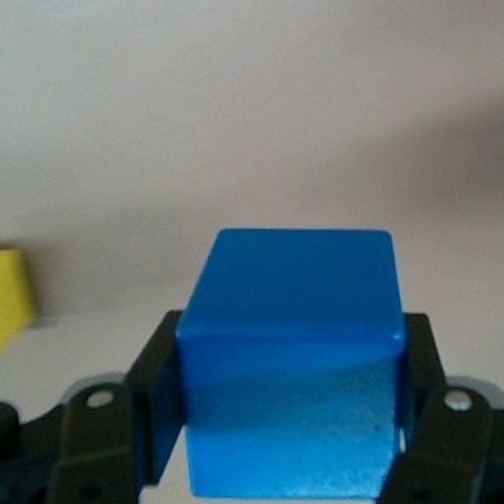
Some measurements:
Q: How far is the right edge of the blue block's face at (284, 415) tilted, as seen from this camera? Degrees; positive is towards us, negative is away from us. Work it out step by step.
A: Normal (right, down, forward): (-0.16, 0.41, -0.90)
Result: 7
